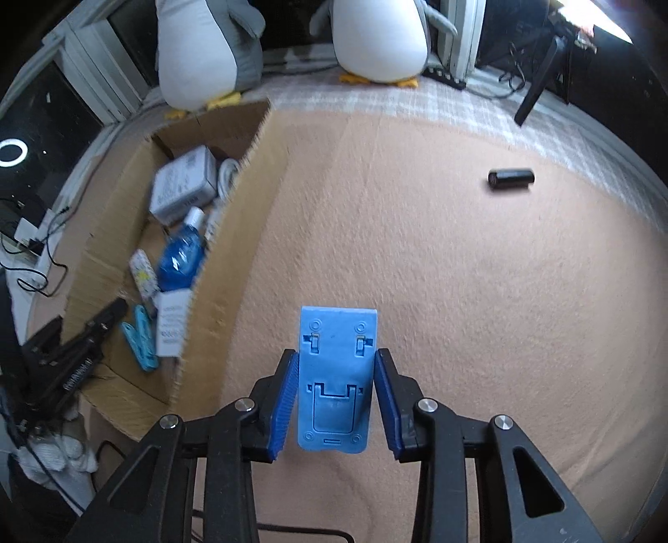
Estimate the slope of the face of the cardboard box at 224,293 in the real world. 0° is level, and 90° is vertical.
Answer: 82°
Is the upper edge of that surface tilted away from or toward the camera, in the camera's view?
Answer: Toward
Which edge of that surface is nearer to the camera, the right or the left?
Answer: Left
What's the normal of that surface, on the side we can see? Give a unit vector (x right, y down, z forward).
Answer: [0.98, 0.17, -0.05]
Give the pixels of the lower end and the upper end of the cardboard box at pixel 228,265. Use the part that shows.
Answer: 195,421 and 290,117
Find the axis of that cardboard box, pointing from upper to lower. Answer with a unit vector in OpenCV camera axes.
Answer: [-0.18, 0.92, -0.34]
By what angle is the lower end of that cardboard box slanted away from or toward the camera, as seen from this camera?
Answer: Toward by 23°
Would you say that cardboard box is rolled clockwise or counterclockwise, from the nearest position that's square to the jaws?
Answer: Clockwise
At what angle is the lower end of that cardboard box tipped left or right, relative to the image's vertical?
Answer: Left by 17°
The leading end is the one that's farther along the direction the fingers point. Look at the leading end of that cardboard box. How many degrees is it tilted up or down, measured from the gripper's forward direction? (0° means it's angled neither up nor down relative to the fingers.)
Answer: Up by 59°
